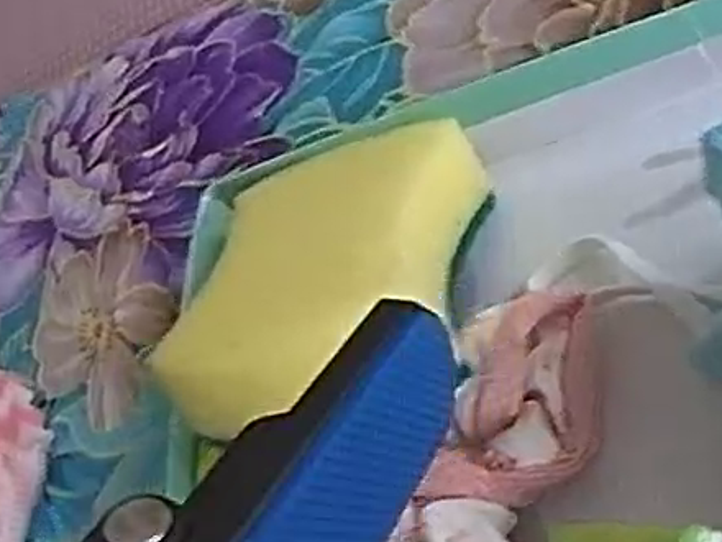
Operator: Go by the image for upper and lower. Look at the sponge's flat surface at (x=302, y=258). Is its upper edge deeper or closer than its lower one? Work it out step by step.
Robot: Normal (right, down, forward): x=-0.45, y=-0.77, z=-0.46
Result: Deeper
